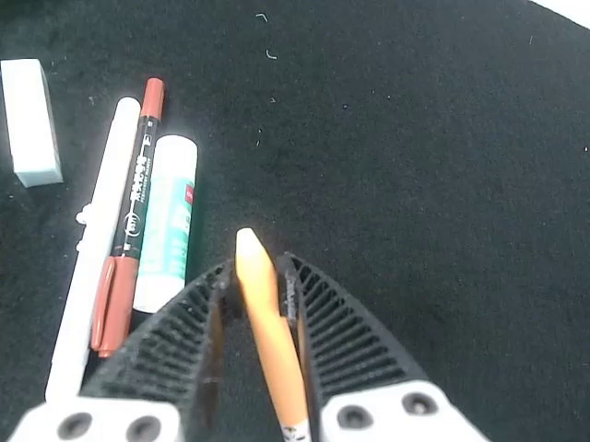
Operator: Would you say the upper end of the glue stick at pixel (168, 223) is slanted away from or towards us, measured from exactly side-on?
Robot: away
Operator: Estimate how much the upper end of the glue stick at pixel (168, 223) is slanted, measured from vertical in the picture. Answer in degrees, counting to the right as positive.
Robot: 9
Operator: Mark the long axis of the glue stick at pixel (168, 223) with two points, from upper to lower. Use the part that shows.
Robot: (182, 136) and (155, 313)
